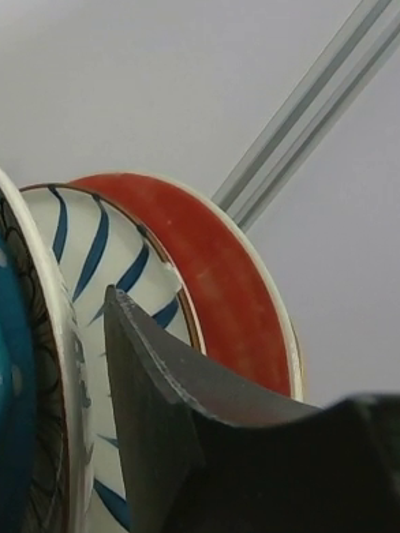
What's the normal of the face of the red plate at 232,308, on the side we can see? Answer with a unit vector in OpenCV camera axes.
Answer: x=-0.55, y=-0.29, z=-0.78
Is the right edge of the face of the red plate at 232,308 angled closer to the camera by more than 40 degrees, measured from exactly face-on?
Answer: no
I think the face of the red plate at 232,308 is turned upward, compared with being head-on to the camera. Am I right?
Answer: yes
